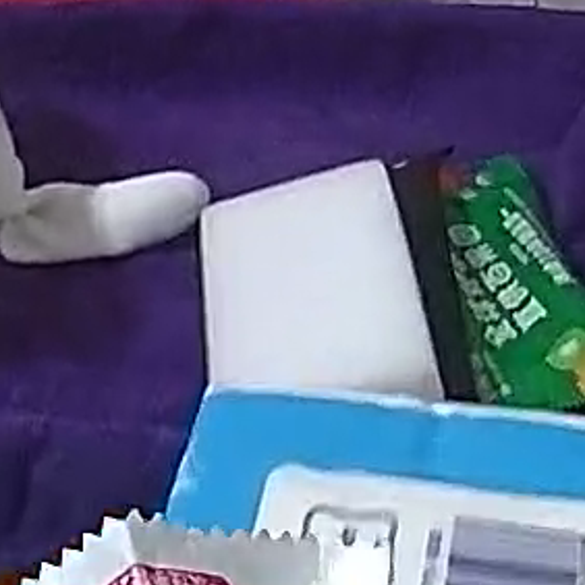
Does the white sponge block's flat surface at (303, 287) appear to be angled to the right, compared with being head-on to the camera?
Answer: No
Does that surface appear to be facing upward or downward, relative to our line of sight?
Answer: Up
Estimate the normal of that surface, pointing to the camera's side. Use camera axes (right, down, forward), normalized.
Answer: x=-0.31, y=-0.72, z=-0.63
